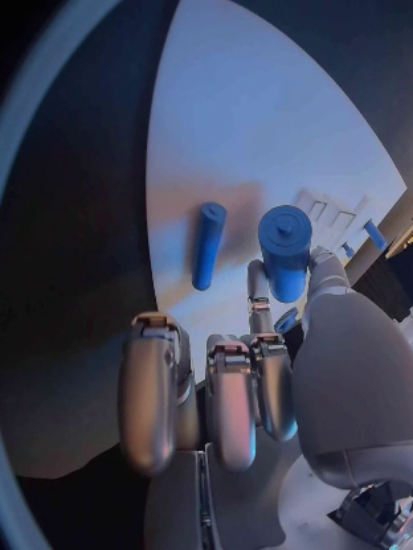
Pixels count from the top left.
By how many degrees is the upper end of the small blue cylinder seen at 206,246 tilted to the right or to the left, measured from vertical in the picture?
11° right.
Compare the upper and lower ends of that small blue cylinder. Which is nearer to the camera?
Upper.
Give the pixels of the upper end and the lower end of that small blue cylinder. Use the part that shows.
216,203 and 199,289
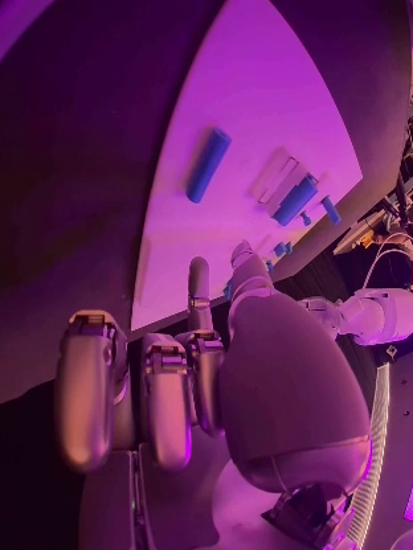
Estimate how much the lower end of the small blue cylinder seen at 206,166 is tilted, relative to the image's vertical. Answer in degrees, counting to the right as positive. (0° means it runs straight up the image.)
-26
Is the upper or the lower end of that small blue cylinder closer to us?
Upper.
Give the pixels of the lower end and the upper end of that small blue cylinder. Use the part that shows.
191,200 and 224,132
